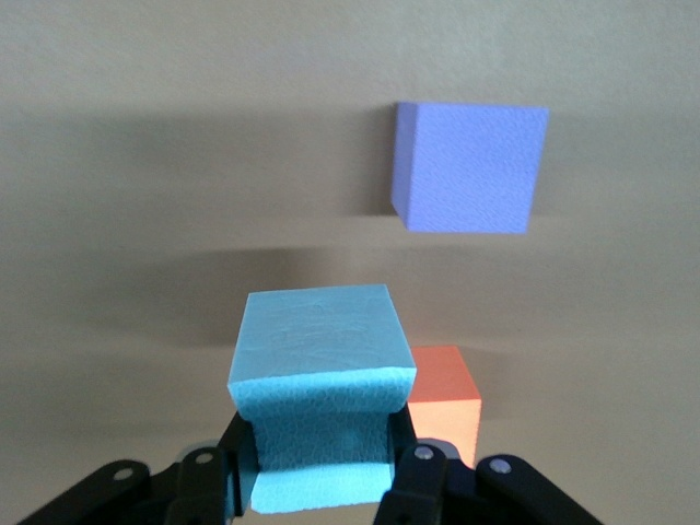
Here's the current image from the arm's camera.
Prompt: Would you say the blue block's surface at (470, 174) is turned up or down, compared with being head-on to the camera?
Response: Down

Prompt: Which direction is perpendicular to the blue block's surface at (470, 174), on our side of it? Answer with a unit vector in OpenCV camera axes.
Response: (0.06, 0.36, -0.93)

